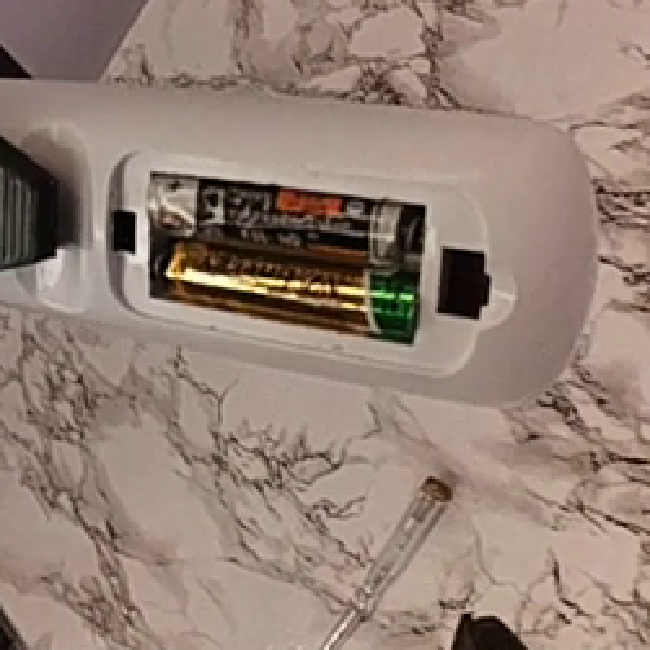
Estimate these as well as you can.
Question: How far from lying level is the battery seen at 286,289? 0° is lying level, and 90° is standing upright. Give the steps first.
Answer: Ends: left 155,264; right 418,313
Axis, right to left (right, down, forward): [-0.94, -0.19, 0.27]
Up: [-0.55, -0.30, -0.78]
Result: 21°

